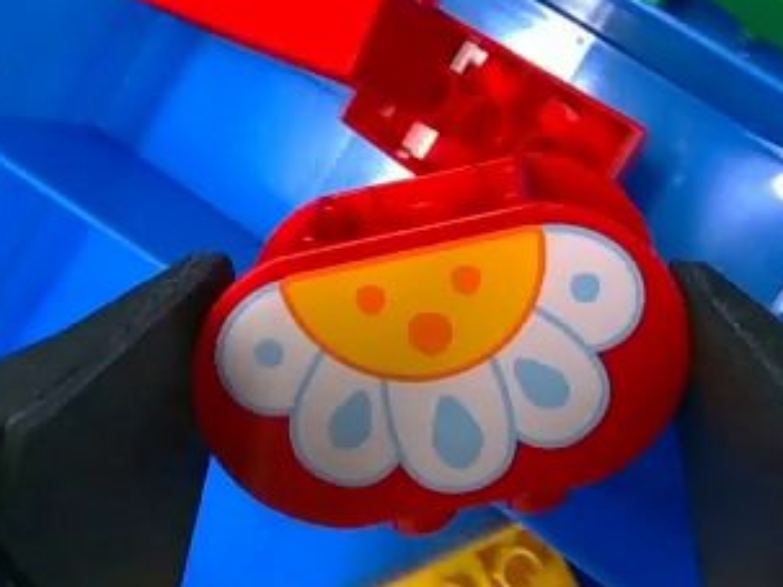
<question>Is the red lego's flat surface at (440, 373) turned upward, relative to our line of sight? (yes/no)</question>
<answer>no</answer>
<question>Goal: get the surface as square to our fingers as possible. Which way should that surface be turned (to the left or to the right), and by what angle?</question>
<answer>turn it 7° left</answer>
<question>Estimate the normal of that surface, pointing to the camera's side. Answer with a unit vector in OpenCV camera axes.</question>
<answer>x=-0.01, y=0.24, z=-0.97</answer>
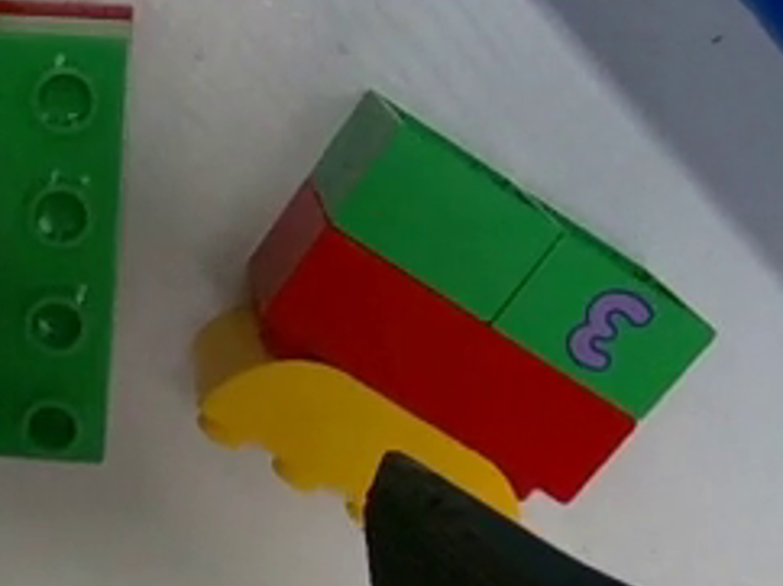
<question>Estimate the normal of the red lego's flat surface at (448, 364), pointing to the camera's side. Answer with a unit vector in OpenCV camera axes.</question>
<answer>x=0.15, y=0.33, z=-0.93</answer>
